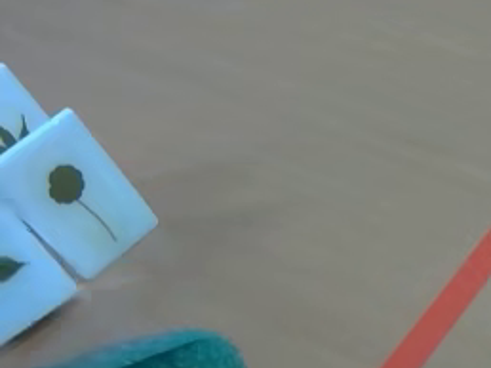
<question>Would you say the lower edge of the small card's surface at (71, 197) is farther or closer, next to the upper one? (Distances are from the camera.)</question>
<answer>Farther</answer>
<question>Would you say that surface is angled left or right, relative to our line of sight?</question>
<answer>Right</answer>
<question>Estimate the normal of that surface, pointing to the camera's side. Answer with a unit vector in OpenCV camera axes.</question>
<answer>[0.58, 0.31, -0.75]</answer>
